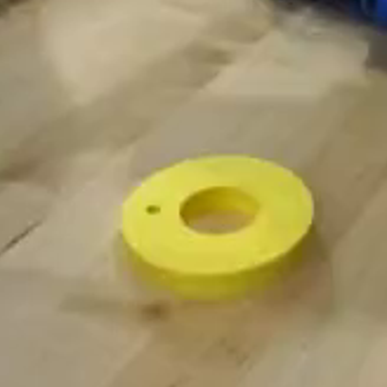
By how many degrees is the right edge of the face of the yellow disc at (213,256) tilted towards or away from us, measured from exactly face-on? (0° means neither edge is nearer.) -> Towards by 7°.
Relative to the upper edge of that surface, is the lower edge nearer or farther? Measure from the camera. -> Nearer.
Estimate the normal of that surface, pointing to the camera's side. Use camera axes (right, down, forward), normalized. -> x=-0.09, y=-0.78, z=-0.61
